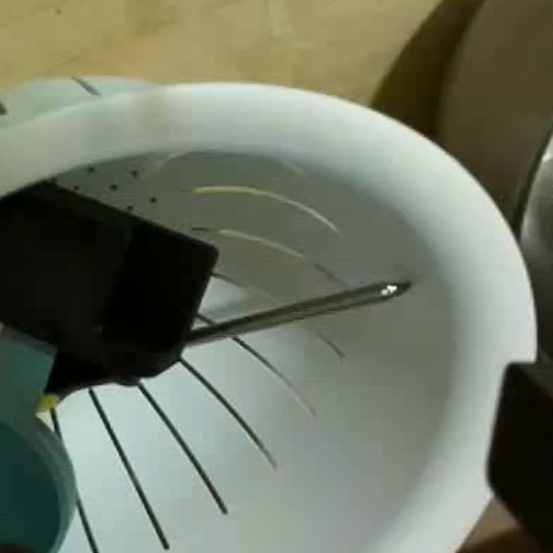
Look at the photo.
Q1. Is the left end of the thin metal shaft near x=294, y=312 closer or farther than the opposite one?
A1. Farther.

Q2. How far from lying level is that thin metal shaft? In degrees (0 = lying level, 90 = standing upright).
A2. 34 deg.

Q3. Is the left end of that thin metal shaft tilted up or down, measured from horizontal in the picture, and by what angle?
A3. 14 deg down.

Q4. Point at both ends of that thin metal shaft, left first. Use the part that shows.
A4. x=184, y=339 and x=409, y=284

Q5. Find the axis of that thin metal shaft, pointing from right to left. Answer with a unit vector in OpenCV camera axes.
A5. [-0.90, 0.25, 0.36]

